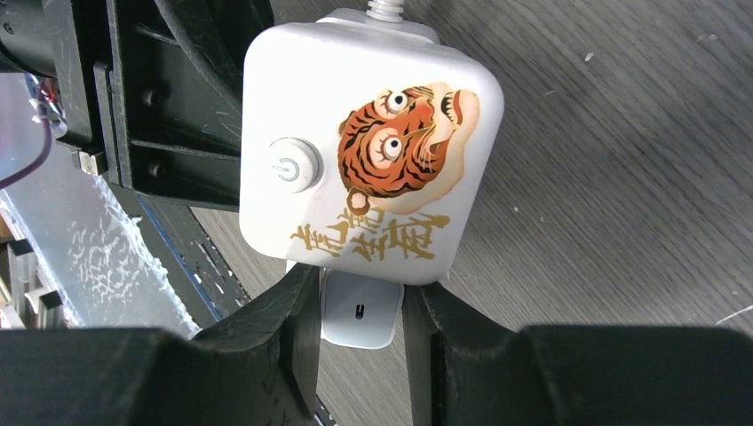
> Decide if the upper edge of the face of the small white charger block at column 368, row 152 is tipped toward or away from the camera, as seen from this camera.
Toward
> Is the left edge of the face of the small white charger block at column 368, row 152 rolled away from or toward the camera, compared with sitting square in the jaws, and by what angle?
7° away
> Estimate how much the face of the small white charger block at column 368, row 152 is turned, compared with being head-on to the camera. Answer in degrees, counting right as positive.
-7
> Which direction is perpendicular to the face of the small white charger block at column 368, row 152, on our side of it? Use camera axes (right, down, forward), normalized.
(-0.10, 0.39, -0.92)
